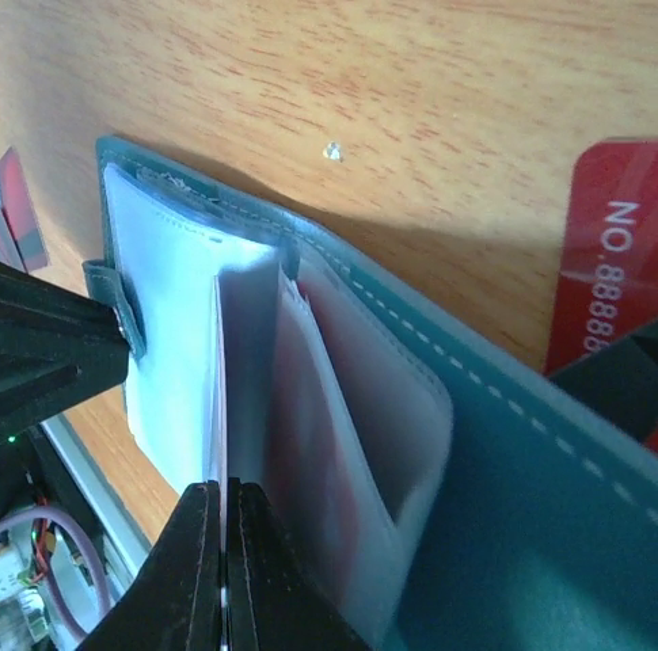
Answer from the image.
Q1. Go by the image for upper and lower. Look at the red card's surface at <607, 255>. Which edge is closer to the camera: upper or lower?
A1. The upper edge.

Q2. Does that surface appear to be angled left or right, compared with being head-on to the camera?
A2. Left.

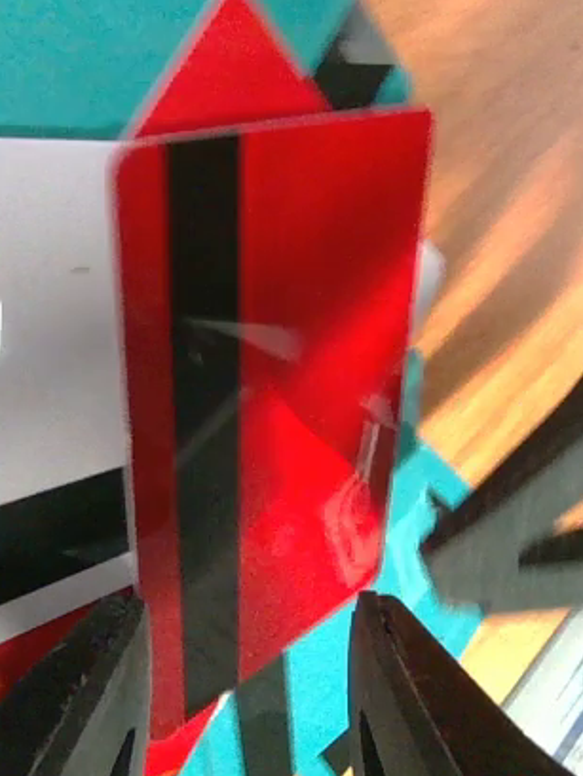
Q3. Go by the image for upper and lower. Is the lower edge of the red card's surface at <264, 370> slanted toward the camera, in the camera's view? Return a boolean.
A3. False

